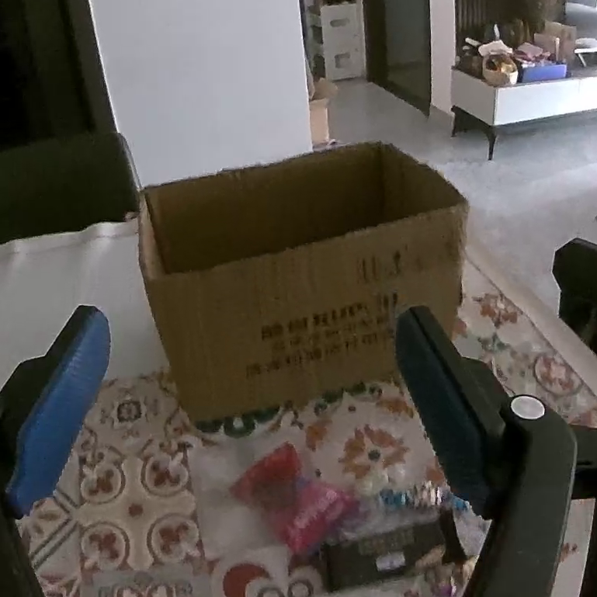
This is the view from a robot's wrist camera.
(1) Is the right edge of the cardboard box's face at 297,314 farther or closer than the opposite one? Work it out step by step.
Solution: Normal (right, down, forward): [0.28, 0.60, -0.75]
Result: Farther
